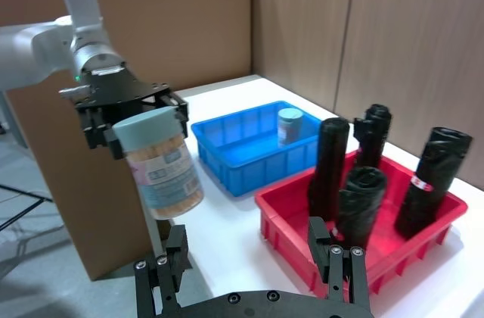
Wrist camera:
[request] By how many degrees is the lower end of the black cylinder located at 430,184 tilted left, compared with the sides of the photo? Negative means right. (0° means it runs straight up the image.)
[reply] 24
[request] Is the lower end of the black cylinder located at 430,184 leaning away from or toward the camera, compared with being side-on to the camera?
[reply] away
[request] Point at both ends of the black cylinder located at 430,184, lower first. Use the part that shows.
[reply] 406,237 and 454,130
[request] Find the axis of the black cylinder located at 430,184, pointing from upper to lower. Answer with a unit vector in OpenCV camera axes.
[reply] (-0.09, 0.86, 0.50)
